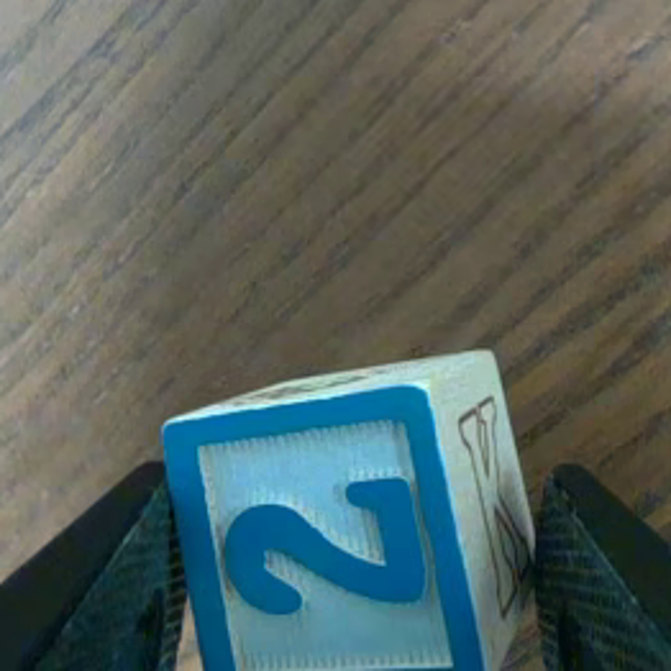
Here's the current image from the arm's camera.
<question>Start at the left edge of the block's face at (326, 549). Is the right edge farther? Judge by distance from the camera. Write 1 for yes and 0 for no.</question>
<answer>0</answer>
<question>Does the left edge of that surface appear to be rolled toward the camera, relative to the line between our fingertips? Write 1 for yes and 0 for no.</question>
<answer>0</answer>
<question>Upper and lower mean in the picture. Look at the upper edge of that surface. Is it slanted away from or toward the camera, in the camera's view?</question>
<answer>toward the camera</answer>
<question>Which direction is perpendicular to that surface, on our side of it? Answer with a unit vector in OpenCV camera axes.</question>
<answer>x=-0.32, y=0.09, z=-0.94</answer>
